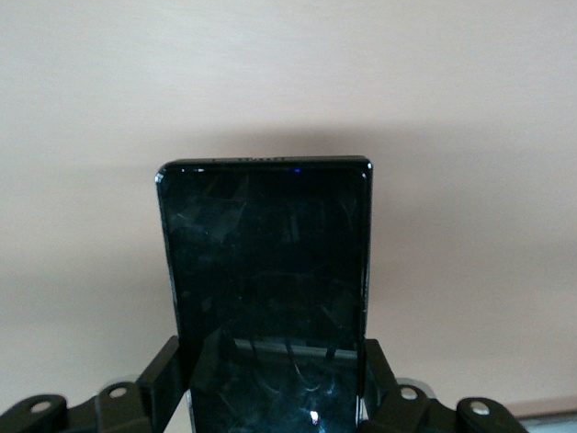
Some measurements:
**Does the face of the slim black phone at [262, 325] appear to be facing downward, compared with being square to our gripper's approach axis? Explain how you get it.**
Normal (right, down, forward): (-0.12, 0.26, -0.96)
Fingers: (0.03, -0.09, 1.00)
Result: yes

